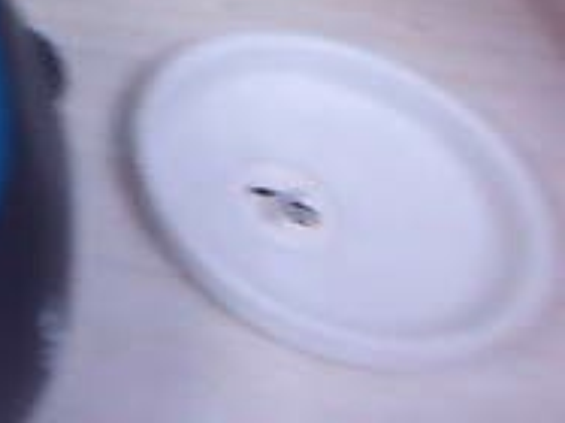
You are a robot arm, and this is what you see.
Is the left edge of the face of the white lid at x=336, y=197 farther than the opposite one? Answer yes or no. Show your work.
Normal (right, down, forward): x=0.29, y=-0.56, z=-0.78
Result: No.
